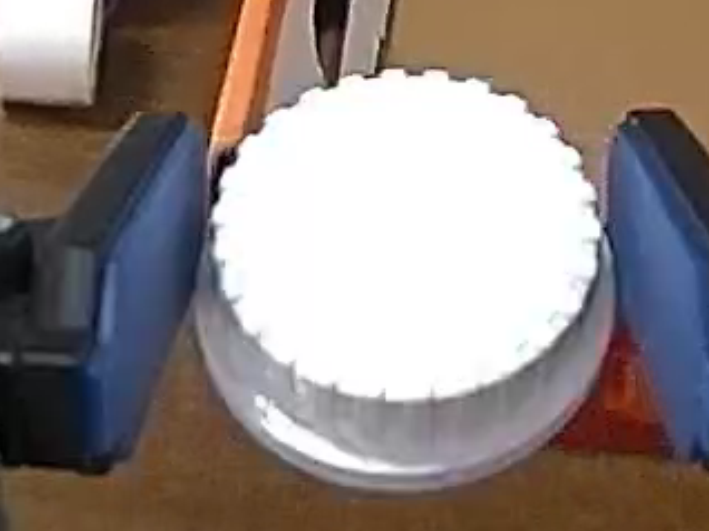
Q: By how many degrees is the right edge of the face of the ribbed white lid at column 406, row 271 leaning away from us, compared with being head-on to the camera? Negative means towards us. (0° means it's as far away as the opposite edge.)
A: -3
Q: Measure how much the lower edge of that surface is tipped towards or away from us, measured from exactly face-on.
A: 26 degrees towards
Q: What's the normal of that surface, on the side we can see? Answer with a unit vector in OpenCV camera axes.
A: [-0.07, -0.44, -0.89]
